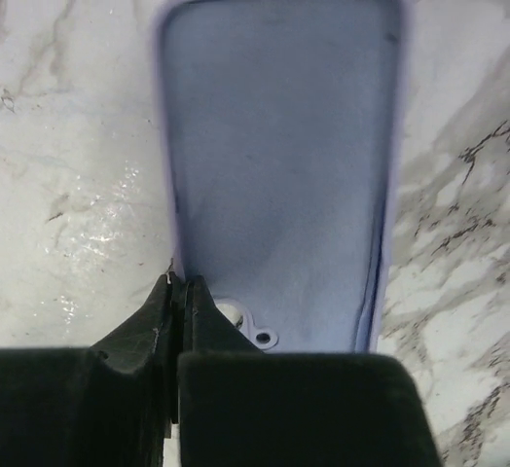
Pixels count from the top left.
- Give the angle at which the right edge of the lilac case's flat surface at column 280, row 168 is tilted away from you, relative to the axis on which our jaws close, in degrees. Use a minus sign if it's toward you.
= -3
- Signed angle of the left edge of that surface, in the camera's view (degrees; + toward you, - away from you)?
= 8
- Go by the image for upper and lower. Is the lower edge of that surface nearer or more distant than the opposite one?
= more distant
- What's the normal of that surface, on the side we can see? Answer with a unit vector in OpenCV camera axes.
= (0.07, 0.37, -0.93)
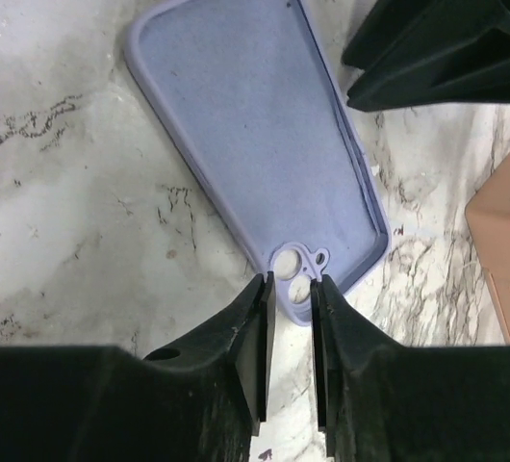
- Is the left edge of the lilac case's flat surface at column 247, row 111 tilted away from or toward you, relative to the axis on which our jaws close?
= toward me
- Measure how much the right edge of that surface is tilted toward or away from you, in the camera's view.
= away from me by 27 degrees
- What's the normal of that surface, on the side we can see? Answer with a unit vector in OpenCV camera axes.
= (0.47, 0.21, -0.86)
